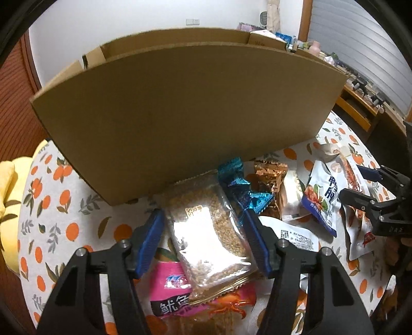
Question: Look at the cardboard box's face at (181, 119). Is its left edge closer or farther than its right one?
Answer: Closer

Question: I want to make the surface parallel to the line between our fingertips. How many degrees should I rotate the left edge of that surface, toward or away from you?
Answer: Turn it away from me by 23°

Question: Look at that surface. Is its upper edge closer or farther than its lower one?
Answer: Closer

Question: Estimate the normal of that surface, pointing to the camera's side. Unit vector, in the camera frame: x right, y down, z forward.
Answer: (0.40, 0.77, -0.50)

